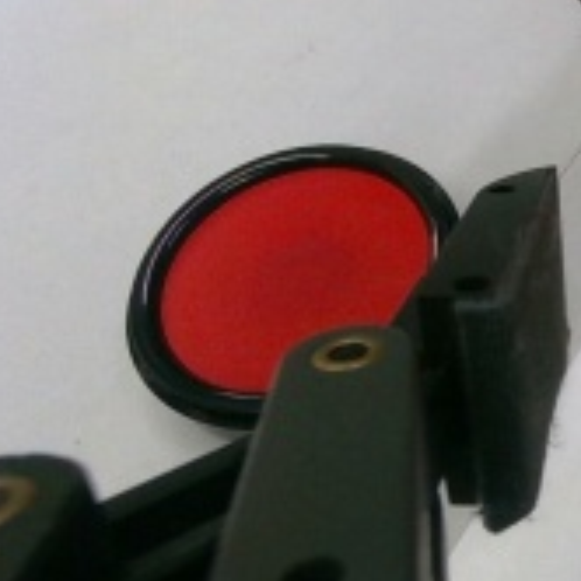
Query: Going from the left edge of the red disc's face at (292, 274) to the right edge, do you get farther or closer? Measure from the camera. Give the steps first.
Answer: Normal (right, down, forward): [-0.39, -0.52, -0.76]
Result: closer
